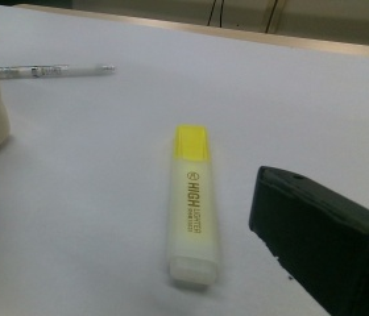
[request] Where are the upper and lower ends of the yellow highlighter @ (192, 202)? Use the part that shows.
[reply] (189, 123) and (195, 287)
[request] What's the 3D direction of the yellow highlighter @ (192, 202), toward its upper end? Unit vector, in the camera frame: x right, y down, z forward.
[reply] x=-0.01, y=-0.65, z=0.76
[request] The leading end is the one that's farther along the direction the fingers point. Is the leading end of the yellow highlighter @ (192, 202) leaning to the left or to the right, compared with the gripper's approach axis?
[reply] right
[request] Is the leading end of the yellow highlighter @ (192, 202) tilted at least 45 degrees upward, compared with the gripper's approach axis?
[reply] no
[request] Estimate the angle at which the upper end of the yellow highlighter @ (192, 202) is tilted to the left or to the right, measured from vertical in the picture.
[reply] left by 2 degrees
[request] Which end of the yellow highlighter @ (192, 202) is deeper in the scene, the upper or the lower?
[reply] upper
